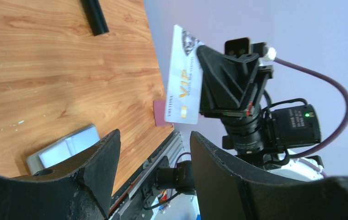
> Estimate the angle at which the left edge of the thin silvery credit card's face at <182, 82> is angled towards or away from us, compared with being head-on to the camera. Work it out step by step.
Normal (right, down, forward): (0.78, 0.06, -0.63)
Result: towards us by 53 deg
